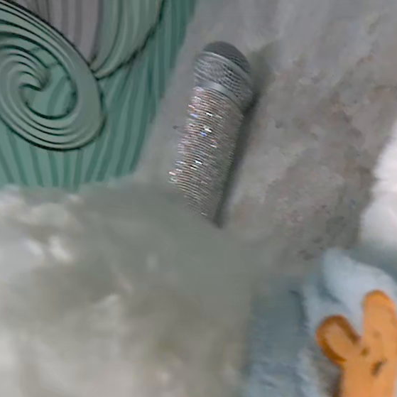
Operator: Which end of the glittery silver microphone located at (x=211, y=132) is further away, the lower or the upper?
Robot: Upper.
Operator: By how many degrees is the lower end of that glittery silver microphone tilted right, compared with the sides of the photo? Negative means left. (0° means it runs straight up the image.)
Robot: -15
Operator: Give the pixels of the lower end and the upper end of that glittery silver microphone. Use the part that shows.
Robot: (x=190, y=211) and (x=234, y=46)
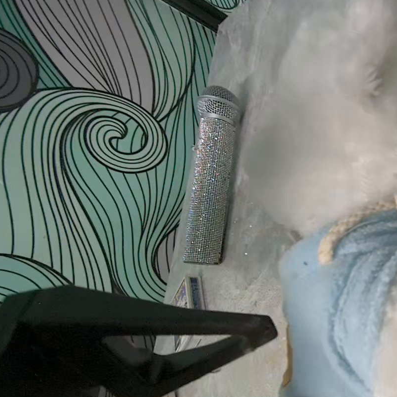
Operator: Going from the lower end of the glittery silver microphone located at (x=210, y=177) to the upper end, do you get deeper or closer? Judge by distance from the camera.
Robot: Deeper.
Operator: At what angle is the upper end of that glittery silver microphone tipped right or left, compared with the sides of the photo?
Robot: 6 degrees right.
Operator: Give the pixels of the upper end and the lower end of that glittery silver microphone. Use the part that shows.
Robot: (x=219, y=86) and (x=202, y=264)
